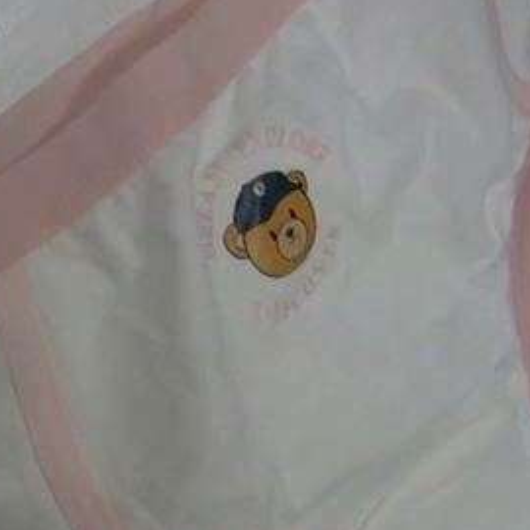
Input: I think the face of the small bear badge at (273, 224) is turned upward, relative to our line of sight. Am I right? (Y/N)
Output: Y
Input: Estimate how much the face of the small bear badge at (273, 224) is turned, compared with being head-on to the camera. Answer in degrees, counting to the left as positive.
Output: -35
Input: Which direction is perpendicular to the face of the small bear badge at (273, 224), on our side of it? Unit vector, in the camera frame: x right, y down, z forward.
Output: (0.56, -0.09, -0.82)
